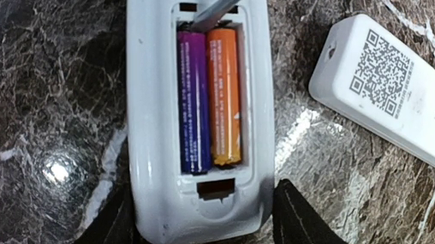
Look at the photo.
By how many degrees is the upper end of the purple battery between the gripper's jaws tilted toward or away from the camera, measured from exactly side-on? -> 3° toward the camera
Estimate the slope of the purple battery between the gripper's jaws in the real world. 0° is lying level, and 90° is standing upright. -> 1°
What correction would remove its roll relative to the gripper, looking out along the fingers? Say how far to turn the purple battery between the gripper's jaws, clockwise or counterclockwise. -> turn it 2° clockwise
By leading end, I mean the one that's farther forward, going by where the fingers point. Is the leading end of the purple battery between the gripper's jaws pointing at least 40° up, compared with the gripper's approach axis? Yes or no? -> yes
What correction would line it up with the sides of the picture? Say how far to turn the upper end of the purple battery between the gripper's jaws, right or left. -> turn it 2° right
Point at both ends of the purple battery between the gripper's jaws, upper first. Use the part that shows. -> x=190, y=31 and x=196, y=173
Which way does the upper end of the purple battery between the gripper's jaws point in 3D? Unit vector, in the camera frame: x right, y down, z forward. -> [-0.04, -0.99, -0.12]
